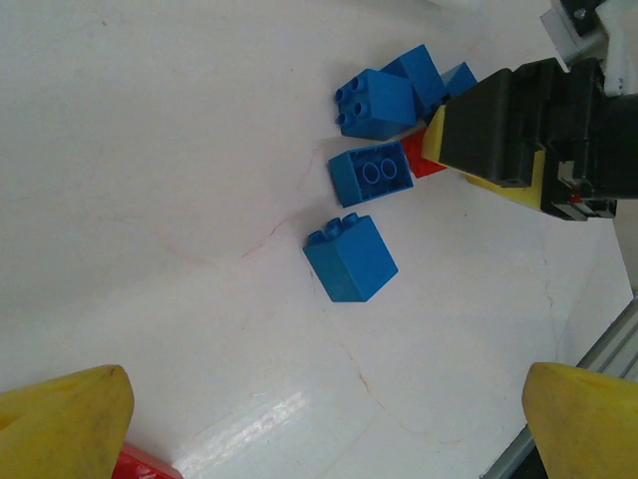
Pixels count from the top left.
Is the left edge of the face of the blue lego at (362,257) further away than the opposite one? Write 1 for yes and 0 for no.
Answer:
0
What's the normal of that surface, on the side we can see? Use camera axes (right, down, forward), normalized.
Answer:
[0.54, -0.12, -0.84]
